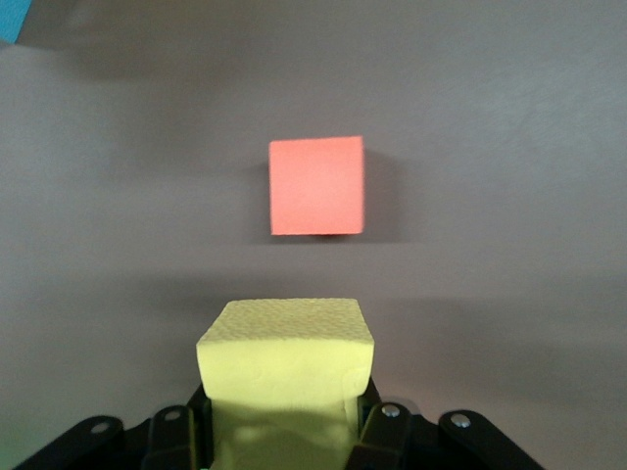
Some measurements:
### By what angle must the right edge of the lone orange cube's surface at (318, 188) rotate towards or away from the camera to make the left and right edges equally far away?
turn it away from the camera by 9°

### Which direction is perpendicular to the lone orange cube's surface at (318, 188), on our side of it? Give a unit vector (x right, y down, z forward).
[-0.18, 0.10, -0.98]

